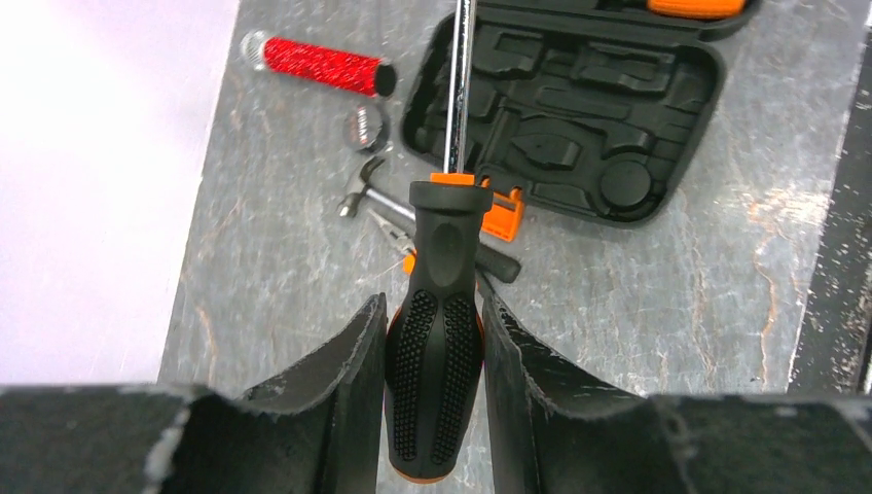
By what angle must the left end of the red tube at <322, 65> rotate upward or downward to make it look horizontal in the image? turn it 14 deg downward
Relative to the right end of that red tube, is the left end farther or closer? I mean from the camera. farther
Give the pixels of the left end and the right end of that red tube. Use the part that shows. <242, 44> and <395, 84>
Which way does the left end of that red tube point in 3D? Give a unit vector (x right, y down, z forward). [-0.81, -0.36, 0.47]
